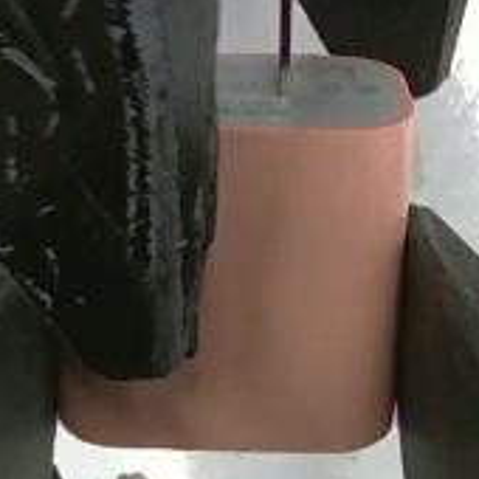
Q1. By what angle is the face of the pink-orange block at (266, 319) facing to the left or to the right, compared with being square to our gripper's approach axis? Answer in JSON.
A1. {"direction": "left", "degrees": 1}

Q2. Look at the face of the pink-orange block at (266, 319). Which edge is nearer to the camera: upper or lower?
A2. Upper.

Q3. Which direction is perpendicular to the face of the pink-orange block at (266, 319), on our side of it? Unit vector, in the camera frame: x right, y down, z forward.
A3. (-0.01, 0.43, -0.90)

